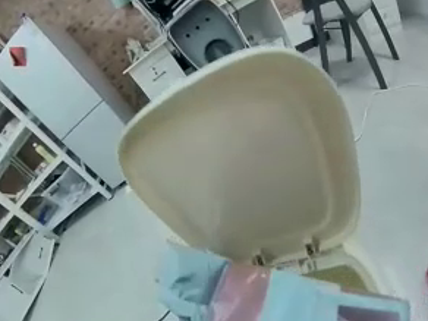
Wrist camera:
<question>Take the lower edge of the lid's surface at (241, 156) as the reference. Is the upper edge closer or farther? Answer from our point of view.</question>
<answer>closer</answer>
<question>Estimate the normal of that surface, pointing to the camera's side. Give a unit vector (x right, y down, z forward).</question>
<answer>[-0.02, 0.60, -0.80]</answer>
